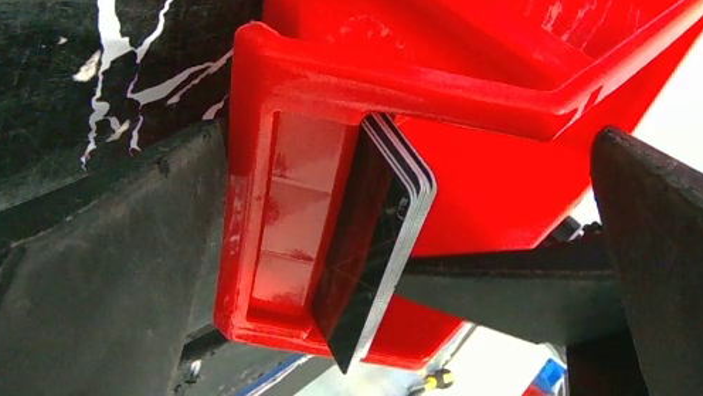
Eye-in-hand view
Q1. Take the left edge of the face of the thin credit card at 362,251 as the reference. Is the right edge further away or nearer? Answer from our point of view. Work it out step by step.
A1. Normal (right, down, forward): x=-0.75, y=0.38, z=-0.54
Result: nearer

